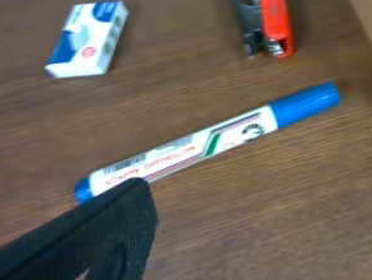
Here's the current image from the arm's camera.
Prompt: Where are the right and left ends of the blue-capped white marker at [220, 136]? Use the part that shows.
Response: [338, 90] and [75, 194]

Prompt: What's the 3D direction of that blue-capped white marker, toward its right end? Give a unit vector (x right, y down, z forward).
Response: x=0.93, y=-0.35, z=-0.13

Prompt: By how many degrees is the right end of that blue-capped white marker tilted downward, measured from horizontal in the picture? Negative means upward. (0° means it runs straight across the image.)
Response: -22

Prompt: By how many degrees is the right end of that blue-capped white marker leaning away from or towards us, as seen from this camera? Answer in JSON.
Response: {"direction": "towards", "degrees": 4}

